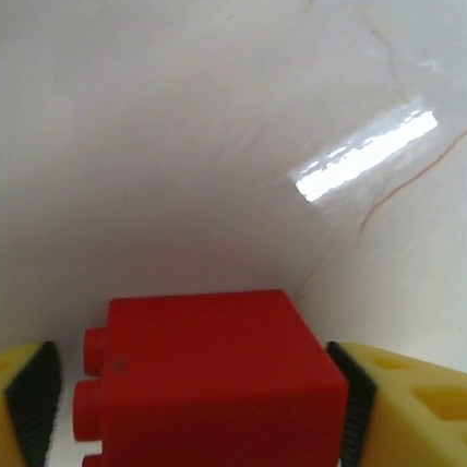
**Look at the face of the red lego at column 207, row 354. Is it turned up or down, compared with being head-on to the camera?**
Up.

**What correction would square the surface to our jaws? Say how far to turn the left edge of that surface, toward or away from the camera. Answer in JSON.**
{"turn": "away", "degrees": 2}

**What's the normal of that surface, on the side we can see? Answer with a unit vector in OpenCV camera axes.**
[0.05, -0.93, -0.36]

